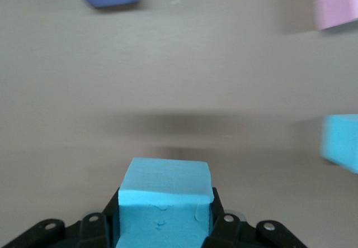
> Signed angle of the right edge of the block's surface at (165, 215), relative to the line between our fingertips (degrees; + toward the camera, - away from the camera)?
-1
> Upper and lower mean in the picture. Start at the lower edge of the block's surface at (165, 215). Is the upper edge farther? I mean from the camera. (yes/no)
no
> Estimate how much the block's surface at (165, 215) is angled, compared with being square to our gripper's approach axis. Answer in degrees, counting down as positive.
4
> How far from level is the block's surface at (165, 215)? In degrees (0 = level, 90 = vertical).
2 degrees
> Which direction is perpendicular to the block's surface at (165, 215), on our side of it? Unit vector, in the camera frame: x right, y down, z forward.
x=0.02, y=0.19, z=-0.98
